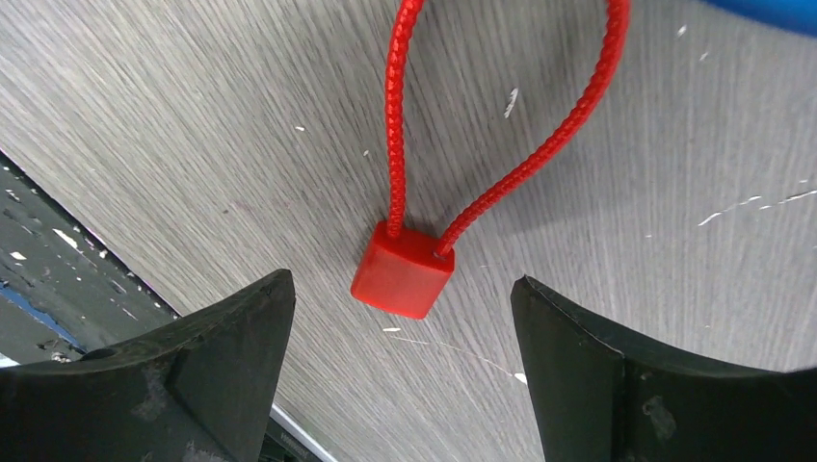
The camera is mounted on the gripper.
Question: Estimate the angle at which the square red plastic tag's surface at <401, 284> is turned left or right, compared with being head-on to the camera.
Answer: 3° left

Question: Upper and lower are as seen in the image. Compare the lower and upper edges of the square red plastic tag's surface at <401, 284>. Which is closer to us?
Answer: the upper edge

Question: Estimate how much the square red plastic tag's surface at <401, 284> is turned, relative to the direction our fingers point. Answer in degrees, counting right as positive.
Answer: -1

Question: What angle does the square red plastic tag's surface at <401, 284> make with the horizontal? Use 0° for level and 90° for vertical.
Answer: 4°

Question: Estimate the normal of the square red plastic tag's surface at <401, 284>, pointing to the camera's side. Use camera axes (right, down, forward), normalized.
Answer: (-0.02, 0.57, -0.82)

